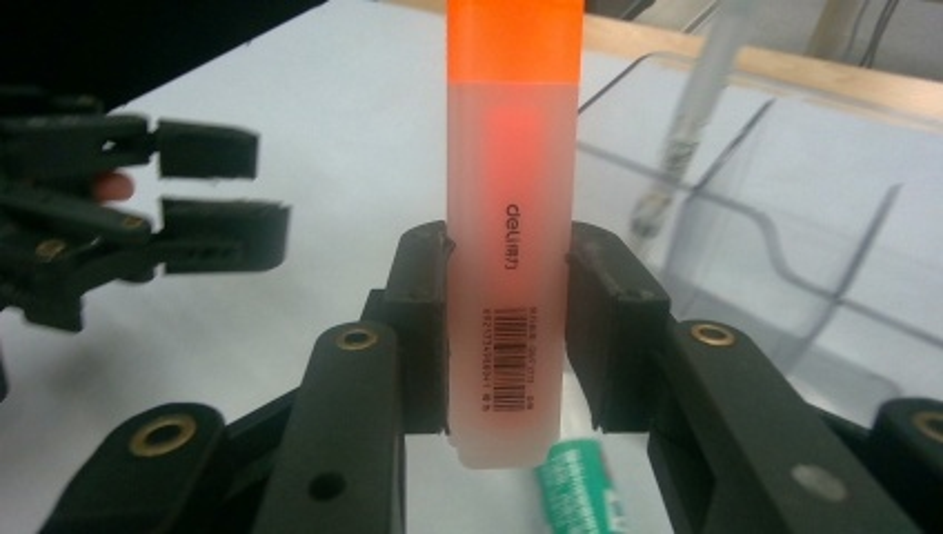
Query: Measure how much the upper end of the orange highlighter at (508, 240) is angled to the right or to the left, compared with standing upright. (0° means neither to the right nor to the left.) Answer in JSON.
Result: {"direction": "right", "degrees": 8}
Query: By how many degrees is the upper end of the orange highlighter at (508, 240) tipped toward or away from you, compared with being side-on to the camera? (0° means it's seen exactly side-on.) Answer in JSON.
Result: {"direction": "toward", "degrees": 9}
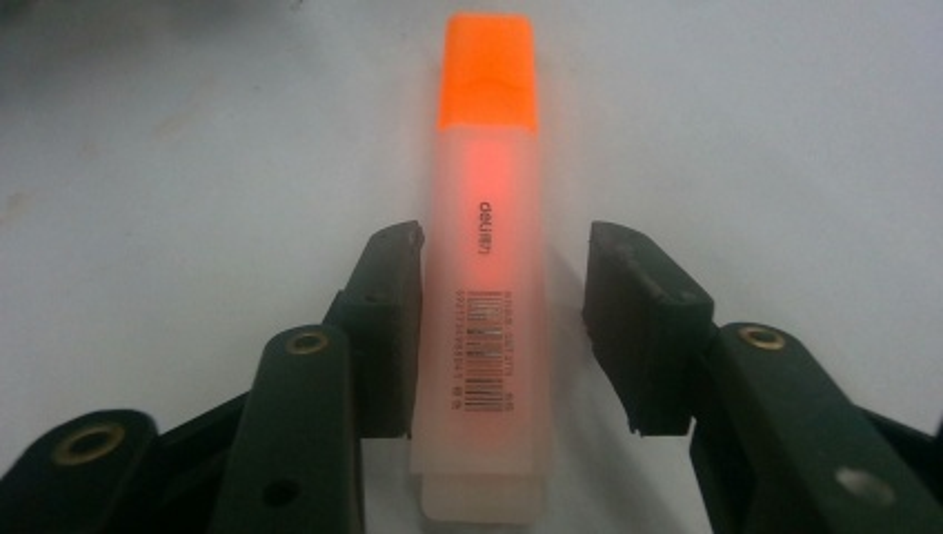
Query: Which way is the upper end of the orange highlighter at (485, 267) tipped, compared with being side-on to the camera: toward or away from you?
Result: Away.
